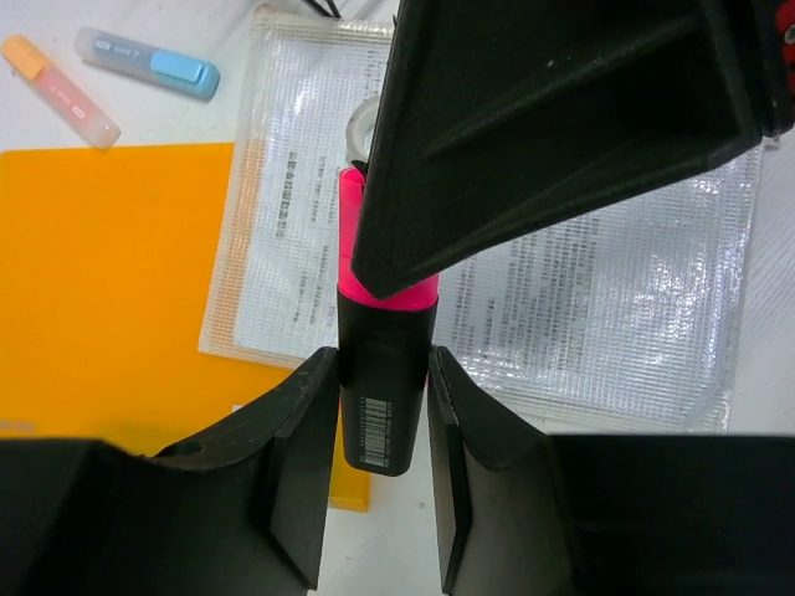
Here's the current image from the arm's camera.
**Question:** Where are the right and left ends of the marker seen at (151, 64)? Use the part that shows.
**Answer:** (218, 85) and (75, 40)

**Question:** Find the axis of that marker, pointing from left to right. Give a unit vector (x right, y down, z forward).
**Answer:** (0.90, 0.36, -0.23)

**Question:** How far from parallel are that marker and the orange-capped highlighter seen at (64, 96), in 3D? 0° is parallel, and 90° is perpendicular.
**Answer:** 24 degrees

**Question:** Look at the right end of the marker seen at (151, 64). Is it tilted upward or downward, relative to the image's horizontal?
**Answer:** downward

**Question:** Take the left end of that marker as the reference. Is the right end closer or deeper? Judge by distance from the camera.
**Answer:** closer

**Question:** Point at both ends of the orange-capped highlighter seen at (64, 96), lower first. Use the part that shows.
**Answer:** (111, 145) and (7, 38)

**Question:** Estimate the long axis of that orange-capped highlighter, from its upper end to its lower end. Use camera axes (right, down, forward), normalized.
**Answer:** (0.70, 0.71, -0.11)

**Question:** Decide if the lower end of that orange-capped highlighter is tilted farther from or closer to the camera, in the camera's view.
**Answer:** closer to the camera

